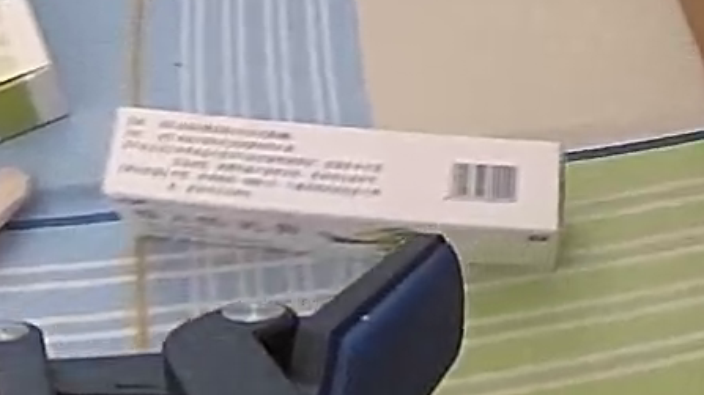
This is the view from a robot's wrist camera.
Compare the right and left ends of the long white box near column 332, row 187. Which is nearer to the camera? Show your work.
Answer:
Ends: right column 562, row 197; left column 104, row 170
Axis, left to right (right, down, forward): x=0.99, y=0.04, z=-0.13
Result: right
